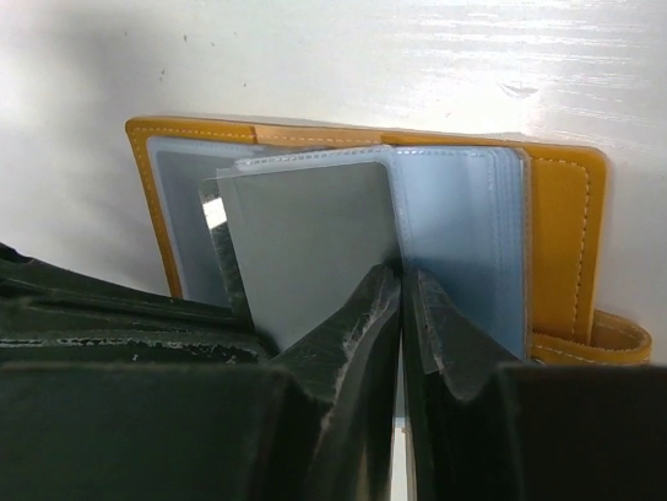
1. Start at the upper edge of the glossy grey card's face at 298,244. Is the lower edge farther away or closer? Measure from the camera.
farther away
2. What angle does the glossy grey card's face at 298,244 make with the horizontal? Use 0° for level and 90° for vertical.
13°
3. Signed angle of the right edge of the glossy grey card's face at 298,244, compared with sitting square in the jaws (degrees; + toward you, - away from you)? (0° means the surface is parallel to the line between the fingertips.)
15
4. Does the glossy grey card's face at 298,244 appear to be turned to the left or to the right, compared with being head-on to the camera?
to the left
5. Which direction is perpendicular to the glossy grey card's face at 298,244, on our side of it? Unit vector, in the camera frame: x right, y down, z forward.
[-0.39, 0.36, -0.85]
